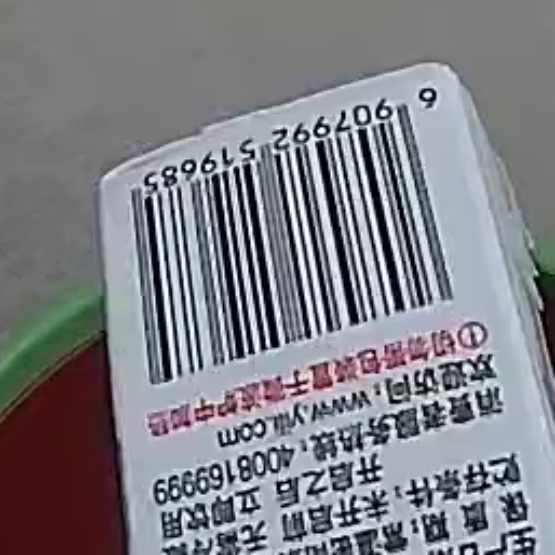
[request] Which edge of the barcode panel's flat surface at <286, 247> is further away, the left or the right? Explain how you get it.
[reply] Normal (right, down, forward): x=-0.31, y=-0.49, z=-0.81
Result: The left edge.
